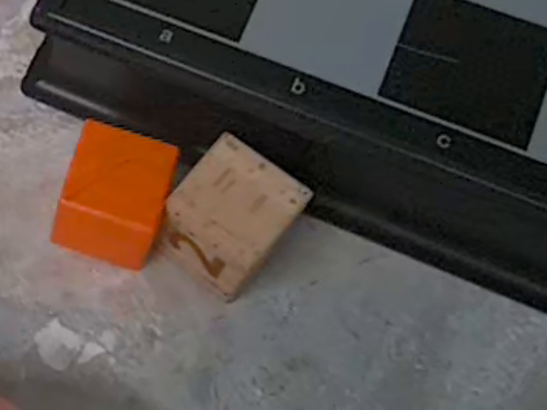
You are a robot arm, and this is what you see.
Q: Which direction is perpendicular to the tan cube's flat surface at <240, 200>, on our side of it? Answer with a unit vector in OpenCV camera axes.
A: x=0.26, y=-0.42, z=-0.87
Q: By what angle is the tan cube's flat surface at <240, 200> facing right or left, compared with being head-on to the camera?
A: 15 degrees right
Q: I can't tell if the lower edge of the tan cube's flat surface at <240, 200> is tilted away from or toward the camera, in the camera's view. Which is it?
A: toward
